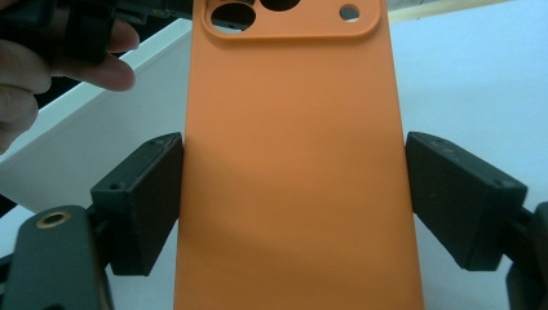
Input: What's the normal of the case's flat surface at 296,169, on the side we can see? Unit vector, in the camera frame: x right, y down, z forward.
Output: (-0.05, -0.20, -0.98)
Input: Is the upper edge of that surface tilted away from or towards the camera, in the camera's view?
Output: Away from the camera
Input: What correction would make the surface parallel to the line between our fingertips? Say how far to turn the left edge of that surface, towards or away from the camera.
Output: Turn it towards the camera by 3°
